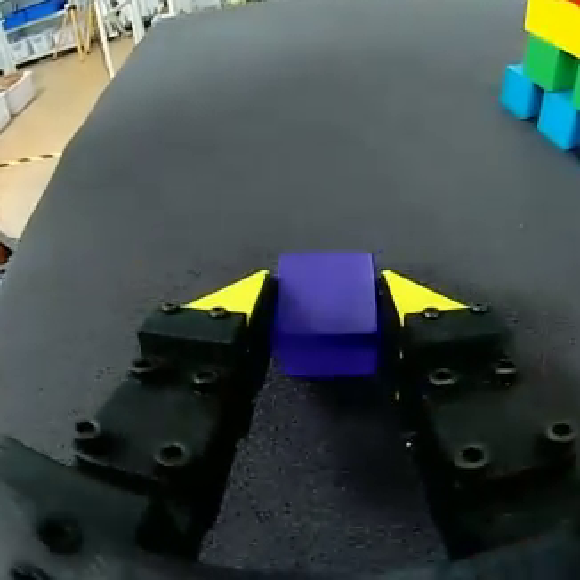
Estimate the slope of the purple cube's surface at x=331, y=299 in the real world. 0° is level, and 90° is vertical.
1 degree
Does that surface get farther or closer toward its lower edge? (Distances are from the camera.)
Closer
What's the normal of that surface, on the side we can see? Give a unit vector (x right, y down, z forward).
[-0.10, -0.57, -0.81]
